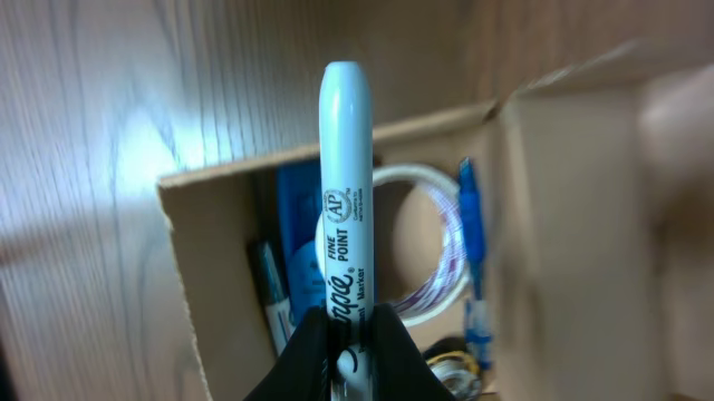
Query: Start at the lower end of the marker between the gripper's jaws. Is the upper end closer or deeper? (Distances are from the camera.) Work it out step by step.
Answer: Ends: upper column 345, row 61; lower column 350, row 399
Axis, lower to upper (right, down, forward): [-0.01, -0.98, -0.18]
Result: Closer.
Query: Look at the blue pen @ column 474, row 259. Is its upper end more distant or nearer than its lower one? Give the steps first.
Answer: Ends: upper column 468, row 158; lower column 481, row 369
Axis, lower to upper (right, down, forward): [-0.19, -0.88, -0.43]
Result: Nearer.
